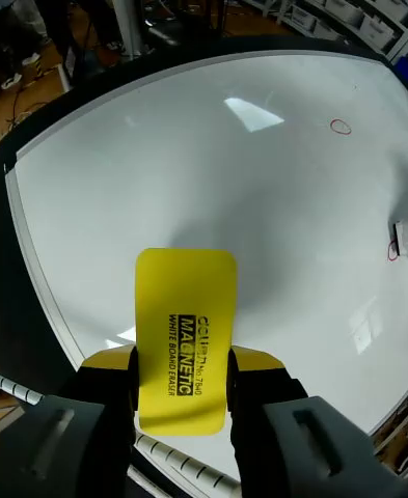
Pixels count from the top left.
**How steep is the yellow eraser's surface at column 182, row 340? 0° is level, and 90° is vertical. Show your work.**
Normal (right, down, forward): (0.09, -0.10, -0.99)
Up: (0.07, -0.11, -0.99)
Result: 1 deg

